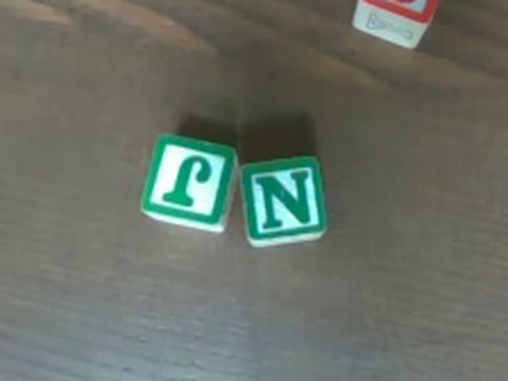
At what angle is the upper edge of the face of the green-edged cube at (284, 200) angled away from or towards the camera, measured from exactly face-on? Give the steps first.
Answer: Normal (right, down, forward): [-0.04, -0.11, -0.99]
Result: 5° away
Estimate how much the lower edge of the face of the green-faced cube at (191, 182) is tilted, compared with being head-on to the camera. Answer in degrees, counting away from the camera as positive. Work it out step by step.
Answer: Normal (right, down, forward): [-0.04, -0.13, -0.99]
Result: -8
